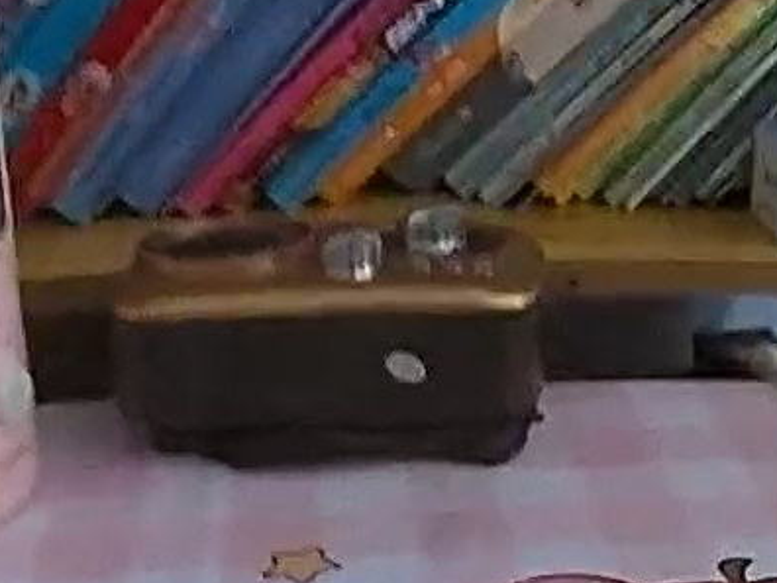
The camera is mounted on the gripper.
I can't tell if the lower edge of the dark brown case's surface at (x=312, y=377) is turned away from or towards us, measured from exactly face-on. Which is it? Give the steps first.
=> Normal (right, down, forward): [-0.05, 0.21, -0.98]
Result: Away
